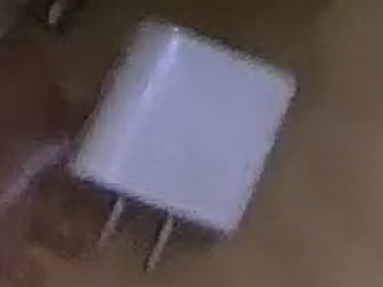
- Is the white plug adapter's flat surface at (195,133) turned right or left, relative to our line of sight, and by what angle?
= 16 degrees right.
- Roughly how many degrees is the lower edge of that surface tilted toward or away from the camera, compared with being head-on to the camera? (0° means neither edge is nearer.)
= 1 degree toward the camera.
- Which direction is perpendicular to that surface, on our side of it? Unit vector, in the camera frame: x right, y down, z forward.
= [0.28, -0.01, -0.96]
